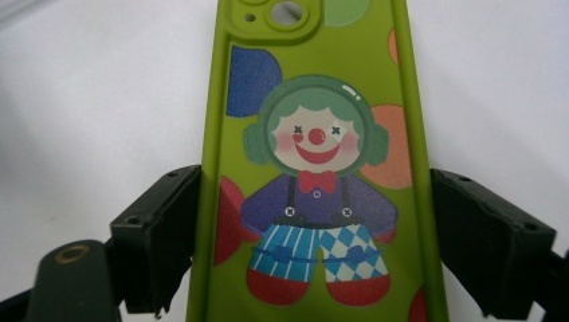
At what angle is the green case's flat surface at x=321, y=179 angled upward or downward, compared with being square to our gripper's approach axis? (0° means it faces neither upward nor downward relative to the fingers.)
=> upward by 36°
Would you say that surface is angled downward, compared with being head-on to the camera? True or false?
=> false
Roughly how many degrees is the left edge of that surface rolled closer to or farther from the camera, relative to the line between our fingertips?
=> farther from the camera by 1°
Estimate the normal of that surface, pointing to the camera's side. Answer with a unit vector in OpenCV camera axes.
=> x=-0.02, y=-0.31, z=-0.95
